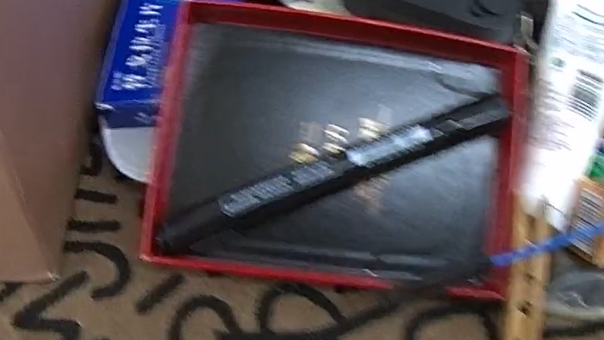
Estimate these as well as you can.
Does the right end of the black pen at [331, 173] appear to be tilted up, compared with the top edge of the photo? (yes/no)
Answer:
Yes
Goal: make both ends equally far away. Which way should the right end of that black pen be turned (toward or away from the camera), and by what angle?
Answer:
Turn it toward the camera by 11°
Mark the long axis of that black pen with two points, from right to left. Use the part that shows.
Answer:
[507, 108] and [157, 243]
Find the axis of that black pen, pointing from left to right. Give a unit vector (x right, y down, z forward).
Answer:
x=0.93, y=-0.36, z=0.13
